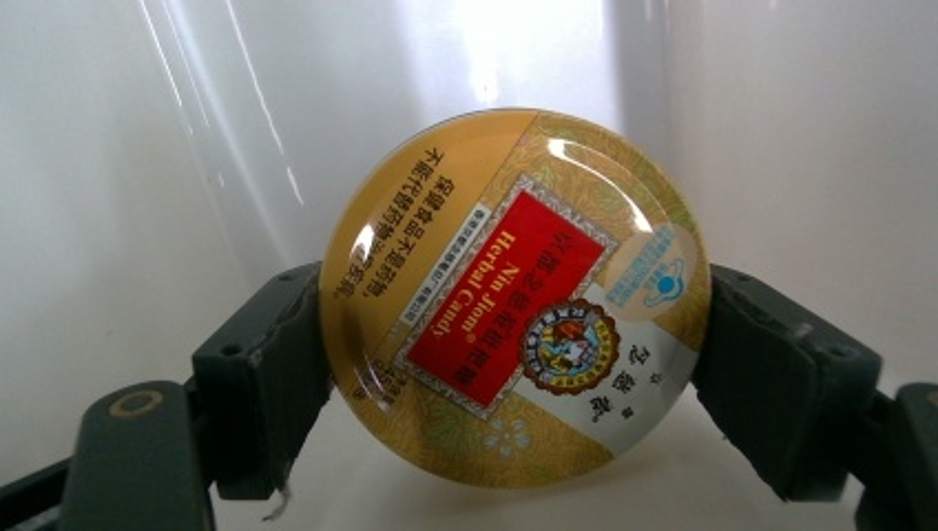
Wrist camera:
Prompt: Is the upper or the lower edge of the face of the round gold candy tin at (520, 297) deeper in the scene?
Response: lower

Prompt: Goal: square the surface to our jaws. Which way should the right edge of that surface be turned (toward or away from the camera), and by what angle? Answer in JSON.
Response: {"turn": "away", "degrees": 1}

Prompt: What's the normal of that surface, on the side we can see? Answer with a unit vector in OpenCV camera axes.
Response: [-0.01, 0.22, -0.98]

